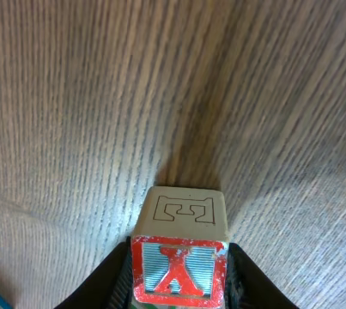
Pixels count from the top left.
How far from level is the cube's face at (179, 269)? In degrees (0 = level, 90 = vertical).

11 degrees.

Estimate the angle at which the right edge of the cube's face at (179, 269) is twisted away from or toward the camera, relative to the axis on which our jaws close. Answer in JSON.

{"direction": "toward", "degrees": 4}

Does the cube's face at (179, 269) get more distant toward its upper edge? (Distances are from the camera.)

No.

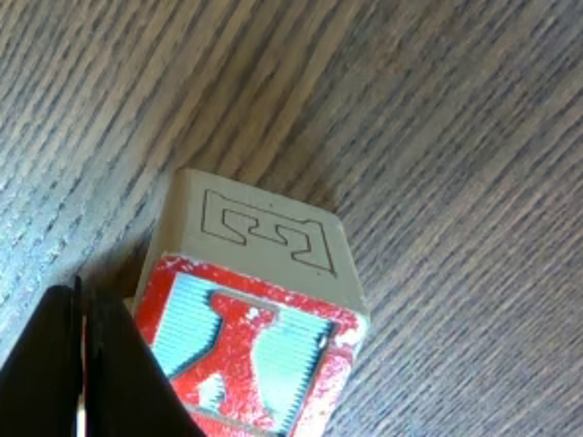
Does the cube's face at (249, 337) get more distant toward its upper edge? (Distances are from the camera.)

No.

